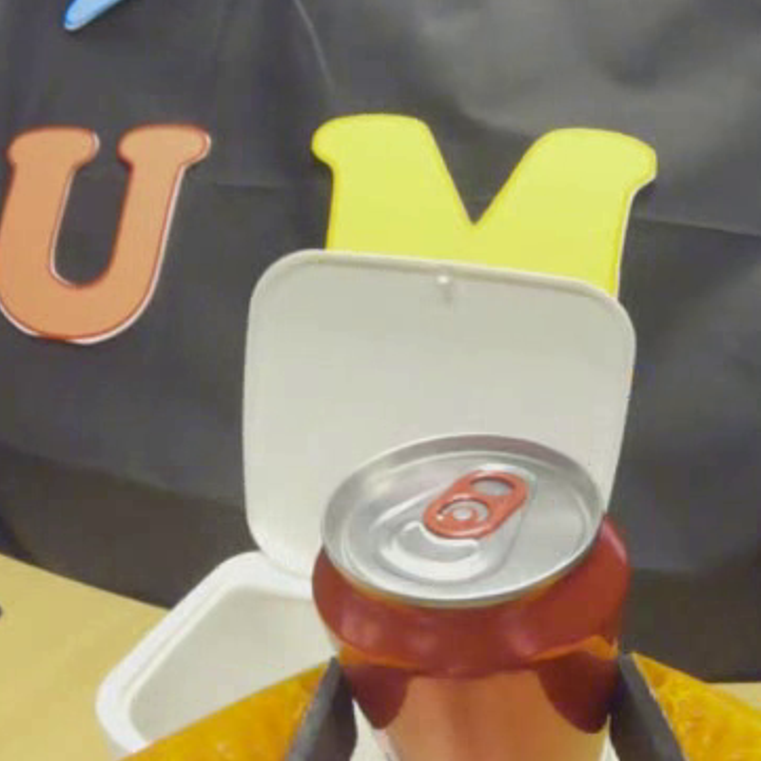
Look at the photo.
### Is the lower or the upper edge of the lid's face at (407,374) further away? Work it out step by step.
Normal (right, down, forward): (-0.18, 0.20, -0.96)
Result: lower

